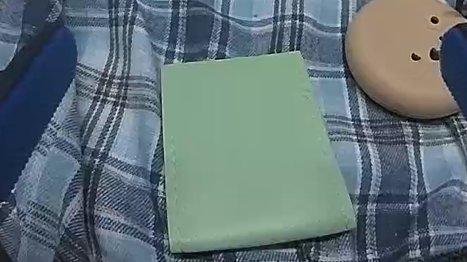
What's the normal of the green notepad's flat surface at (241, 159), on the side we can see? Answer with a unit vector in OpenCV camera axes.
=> (-0.02, -0.51, -0.86)
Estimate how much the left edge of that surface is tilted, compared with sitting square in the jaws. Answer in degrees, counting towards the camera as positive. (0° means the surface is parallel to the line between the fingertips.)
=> 1
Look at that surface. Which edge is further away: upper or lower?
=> The upper edge
